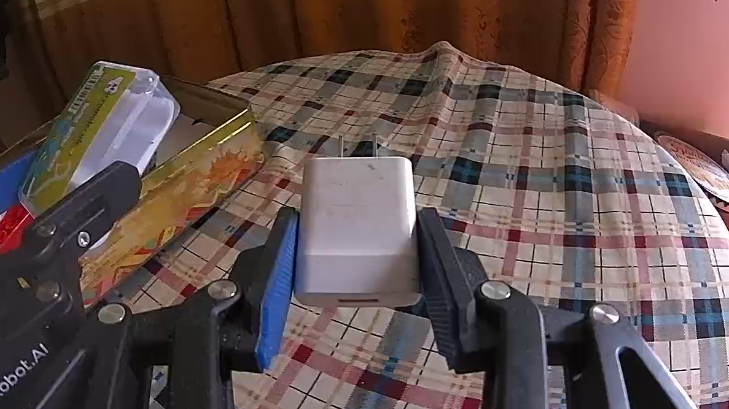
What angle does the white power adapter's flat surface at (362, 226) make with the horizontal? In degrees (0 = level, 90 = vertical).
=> 21°
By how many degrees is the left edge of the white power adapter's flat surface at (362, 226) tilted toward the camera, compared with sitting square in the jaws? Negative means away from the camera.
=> 1
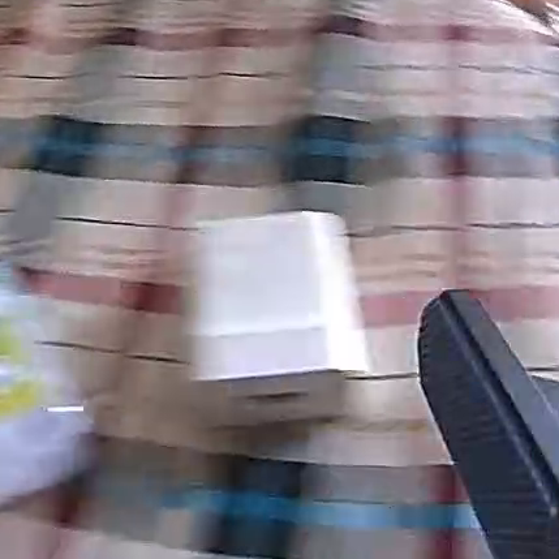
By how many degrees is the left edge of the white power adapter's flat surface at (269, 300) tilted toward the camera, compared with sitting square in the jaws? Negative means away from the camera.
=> -7
